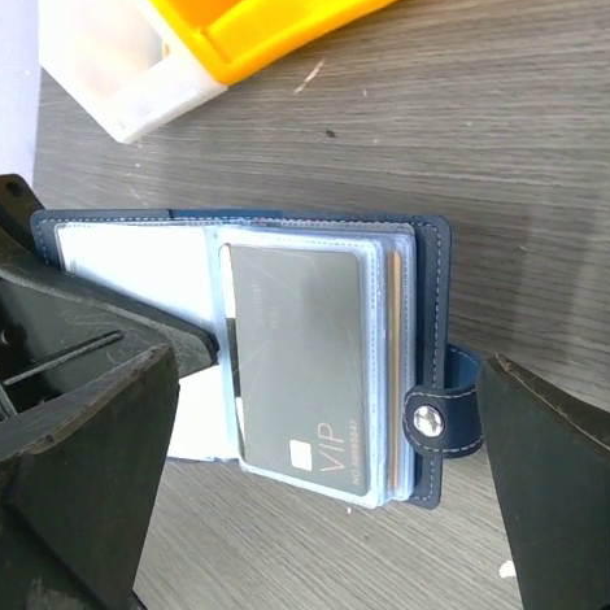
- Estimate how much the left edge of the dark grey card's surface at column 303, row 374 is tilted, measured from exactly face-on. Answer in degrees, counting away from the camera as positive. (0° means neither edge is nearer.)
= 26
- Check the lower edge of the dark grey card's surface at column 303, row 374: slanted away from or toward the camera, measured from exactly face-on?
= away from the camera
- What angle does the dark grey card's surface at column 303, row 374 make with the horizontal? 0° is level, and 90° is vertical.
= 29 deg
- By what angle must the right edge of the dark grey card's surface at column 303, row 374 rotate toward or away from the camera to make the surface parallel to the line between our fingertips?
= turn it away from the camera by 20 deg
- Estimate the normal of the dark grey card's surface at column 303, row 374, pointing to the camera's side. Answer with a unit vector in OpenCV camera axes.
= (-0.40, 0.32, -0.86)
